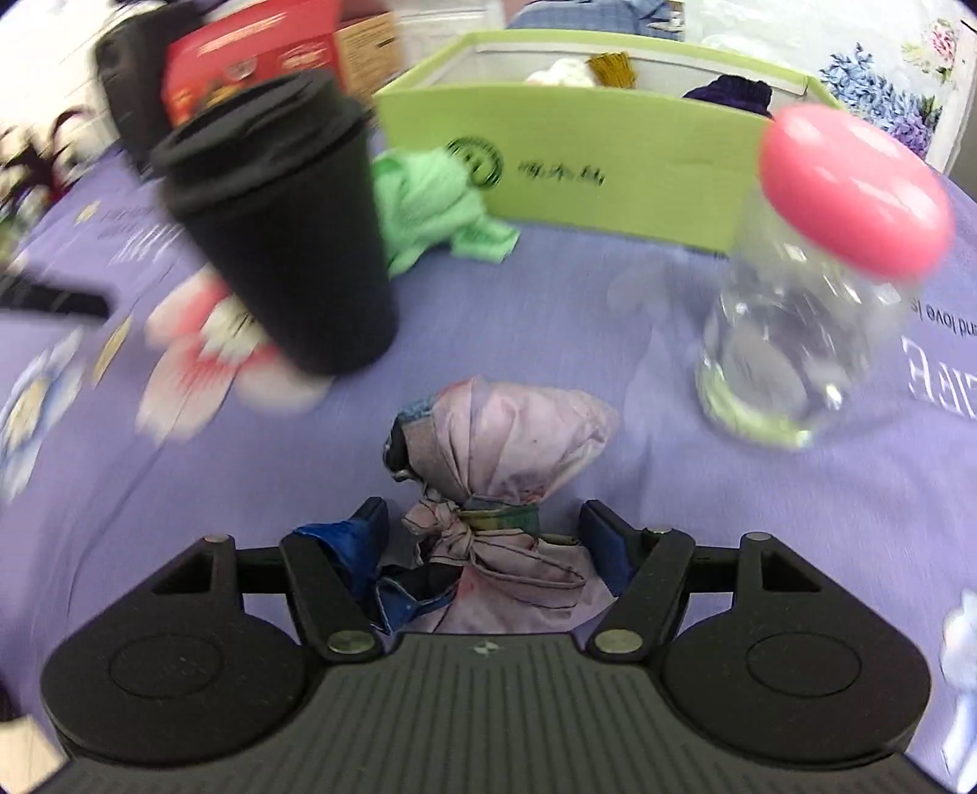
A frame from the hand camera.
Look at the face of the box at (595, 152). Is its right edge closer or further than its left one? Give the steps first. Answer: Normal (right, down, forward): (-0.30, 0.83, -0.48)
Result: closer
